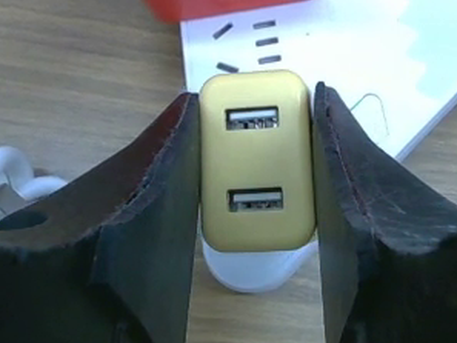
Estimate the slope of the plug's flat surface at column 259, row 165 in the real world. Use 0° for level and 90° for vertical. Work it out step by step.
Normal (right, down, forward): x=-0.03, y=0.00, z=-1.00
Up: x=0.04, y=-0.14, z=-0.99
Result: 9 degrees.
